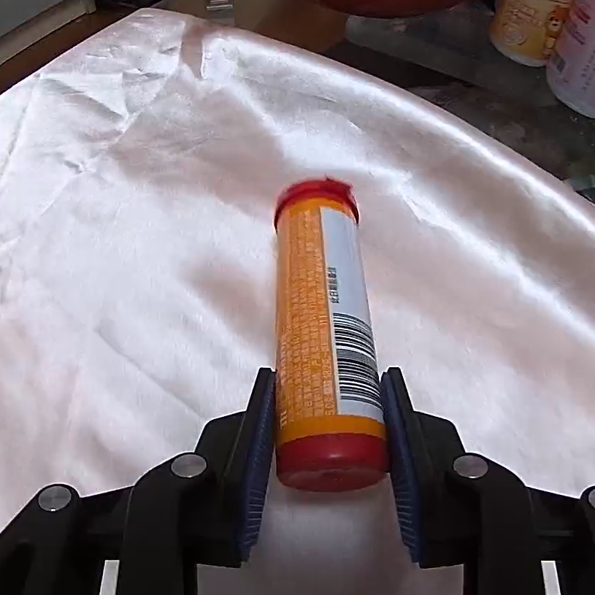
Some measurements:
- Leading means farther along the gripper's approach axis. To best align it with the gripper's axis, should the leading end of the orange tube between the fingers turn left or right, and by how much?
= Turn it 4 deg right.
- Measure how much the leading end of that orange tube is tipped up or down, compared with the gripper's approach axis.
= 33 deg up.
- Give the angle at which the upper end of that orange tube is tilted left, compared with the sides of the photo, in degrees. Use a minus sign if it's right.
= 3
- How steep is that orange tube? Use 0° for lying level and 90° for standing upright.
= 11 deg.
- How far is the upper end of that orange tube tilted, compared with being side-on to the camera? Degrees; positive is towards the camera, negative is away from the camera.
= -38
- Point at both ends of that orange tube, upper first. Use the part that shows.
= (x=313, y=179) and (x=332, y=491)
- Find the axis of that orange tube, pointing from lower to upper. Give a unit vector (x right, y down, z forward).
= (-0.01, -0.79, 0.62)
